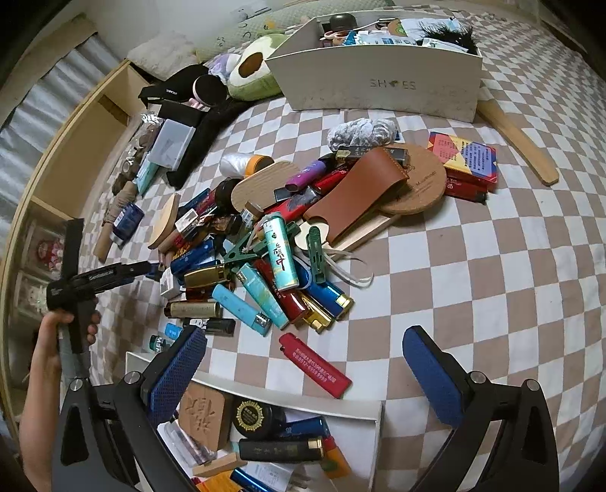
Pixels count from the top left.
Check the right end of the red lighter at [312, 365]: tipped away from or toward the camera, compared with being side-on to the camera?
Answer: toward the camera
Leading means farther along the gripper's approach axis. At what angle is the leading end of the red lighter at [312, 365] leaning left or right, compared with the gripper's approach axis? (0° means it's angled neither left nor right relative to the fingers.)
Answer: left by 49°
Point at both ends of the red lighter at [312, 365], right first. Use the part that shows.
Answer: [346, 392] and [280, 336]
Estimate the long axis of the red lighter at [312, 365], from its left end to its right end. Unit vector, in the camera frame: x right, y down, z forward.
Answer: [0.71, 0.45, -0.54]
